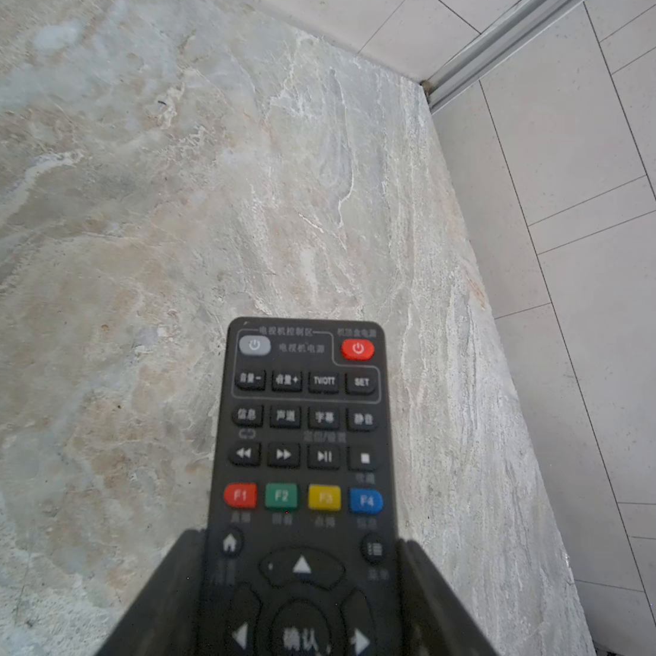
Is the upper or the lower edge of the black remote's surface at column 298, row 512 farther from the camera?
The upper edge
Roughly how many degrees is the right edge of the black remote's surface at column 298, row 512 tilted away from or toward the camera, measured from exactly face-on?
5° away from the camera
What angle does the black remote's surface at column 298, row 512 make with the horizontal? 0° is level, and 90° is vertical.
37°
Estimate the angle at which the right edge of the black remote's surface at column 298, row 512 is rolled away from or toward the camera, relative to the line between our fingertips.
4° away from the camera
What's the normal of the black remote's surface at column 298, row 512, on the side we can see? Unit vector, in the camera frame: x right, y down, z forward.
[0.14, -0.57, -0.81]
